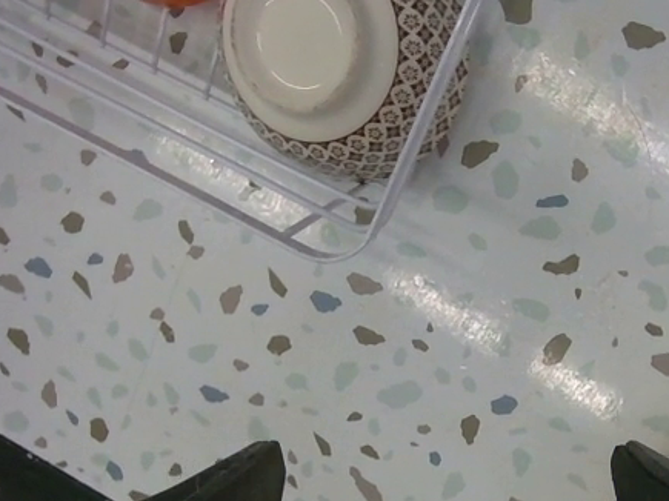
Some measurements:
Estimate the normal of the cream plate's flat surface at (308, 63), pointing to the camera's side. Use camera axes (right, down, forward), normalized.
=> [-0.38, 0.12, -0.92]
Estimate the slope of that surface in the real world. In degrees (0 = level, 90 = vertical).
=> 3 degrees
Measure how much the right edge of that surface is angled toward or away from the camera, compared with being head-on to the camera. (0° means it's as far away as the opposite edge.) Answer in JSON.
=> {"direction": "toward", "degrees": 24}
